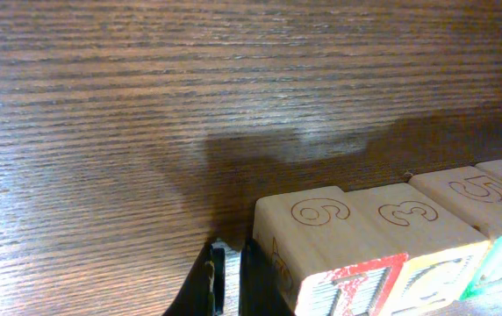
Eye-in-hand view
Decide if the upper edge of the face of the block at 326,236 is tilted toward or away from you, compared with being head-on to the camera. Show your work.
Normal (right, down, forward): [0.06, -0.85, -0.52]
Result: away
